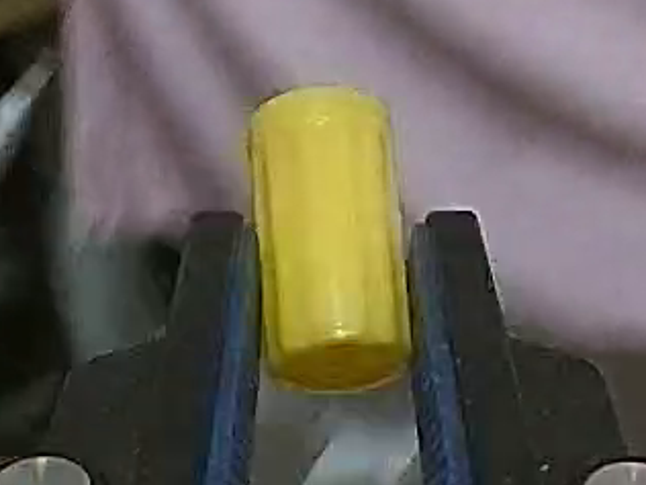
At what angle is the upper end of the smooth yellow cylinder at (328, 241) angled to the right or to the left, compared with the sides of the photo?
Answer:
6° to the left
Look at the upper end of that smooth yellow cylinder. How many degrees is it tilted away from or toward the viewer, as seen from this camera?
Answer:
33° away from the viewer
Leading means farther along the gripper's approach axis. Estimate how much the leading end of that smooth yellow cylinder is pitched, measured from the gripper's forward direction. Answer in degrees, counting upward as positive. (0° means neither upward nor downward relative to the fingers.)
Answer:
28
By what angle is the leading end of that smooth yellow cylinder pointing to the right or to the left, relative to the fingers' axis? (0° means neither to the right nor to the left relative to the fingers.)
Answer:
5° to the left
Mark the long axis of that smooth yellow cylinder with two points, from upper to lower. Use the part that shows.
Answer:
(312, 87) and (345, 395)
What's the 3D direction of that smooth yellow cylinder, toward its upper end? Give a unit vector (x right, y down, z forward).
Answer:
[-0.09, -0.84, 0.54]
